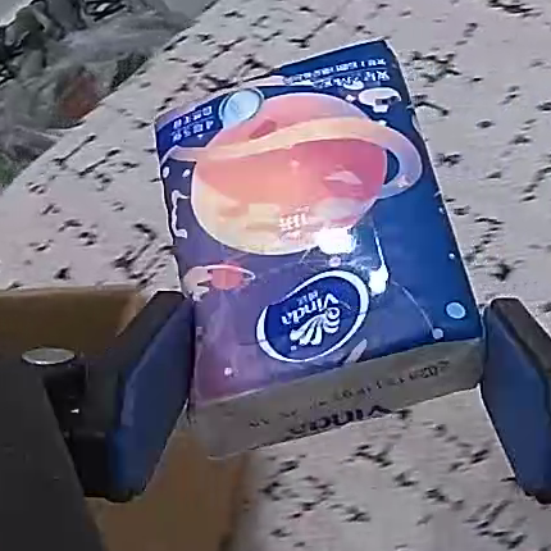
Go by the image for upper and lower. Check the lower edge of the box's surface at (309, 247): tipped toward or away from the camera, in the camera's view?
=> Toward
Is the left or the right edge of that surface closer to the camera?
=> Right
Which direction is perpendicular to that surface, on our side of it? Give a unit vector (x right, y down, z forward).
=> (-0.25, -0.50, -0.83)
